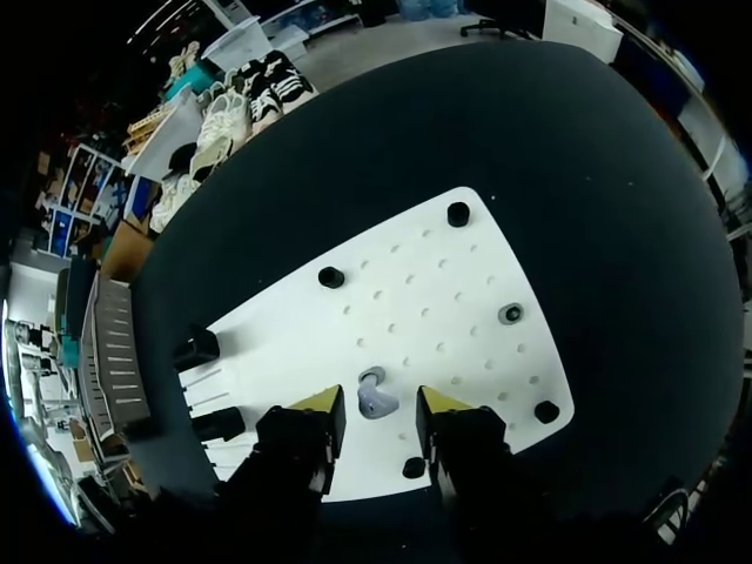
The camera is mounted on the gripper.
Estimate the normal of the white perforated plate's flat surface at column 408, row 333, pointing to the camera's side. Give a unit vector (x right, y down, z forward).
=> x=-0.26, y=-0.18, z=-0.95
